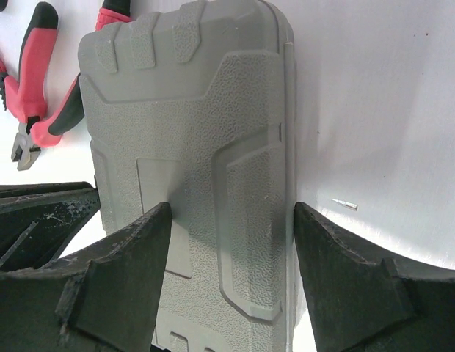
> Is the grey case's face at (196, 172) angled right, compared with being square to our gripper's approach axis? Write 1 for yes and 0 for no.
0
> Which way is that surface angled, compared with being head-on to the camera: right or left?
left
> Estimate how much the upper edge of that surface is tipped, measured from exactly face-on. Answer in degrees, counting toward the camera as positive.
16
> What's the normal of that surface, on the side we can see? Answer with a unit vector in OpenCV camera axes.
x=-0.51, y=0.23, z=-0.83
